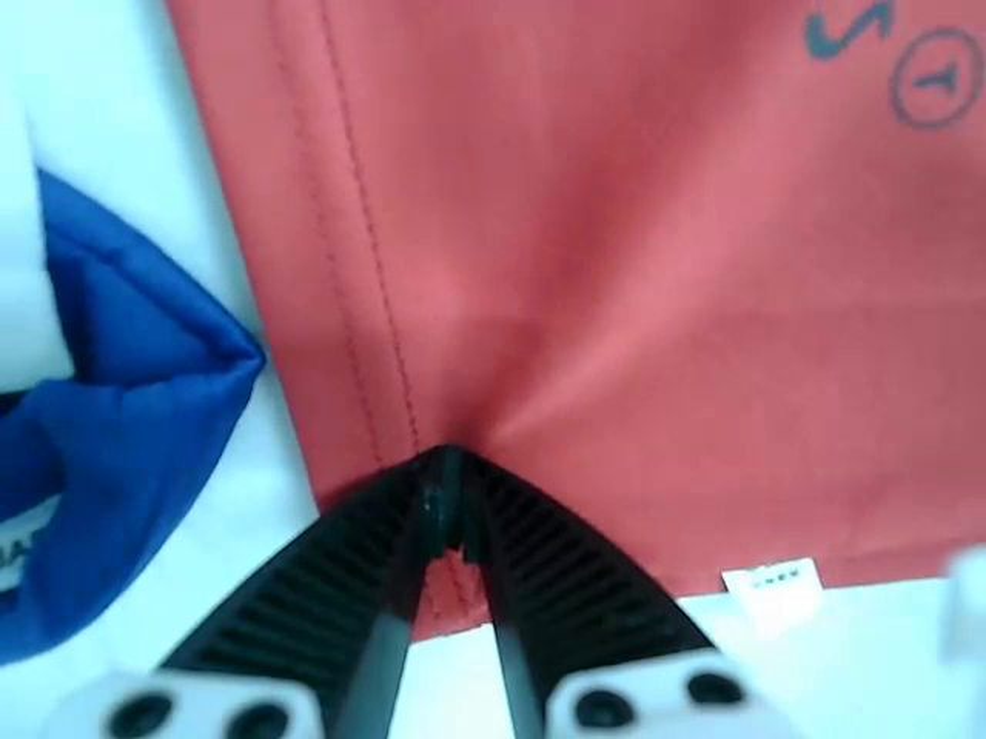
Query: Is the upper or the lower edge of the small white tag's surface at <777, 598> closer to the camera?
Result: the upper edge
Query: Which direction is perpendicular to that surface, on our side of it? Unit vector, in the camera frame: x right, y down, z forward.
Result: x=0.01, y=0.34, z=-0.94
